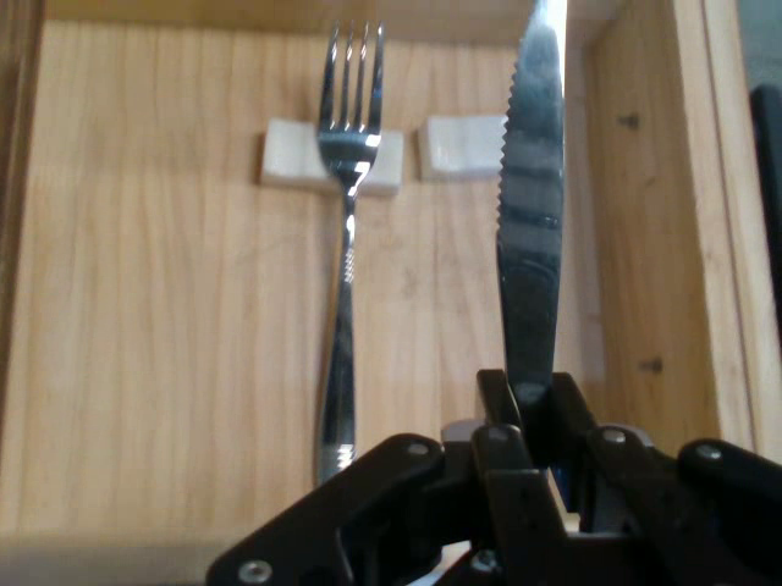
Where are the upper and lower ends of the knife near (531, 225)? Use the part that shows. (541, 0) and (523, 435)
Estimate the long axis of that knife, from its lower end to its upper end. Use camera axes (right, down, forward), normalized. (0.01, -0.99, -0.17)
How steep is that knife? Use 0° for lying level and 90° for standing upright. 24 degrees.
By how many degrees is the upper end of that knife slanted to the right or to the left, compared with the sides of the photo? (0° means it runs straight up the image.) To the right by 2 degrees.
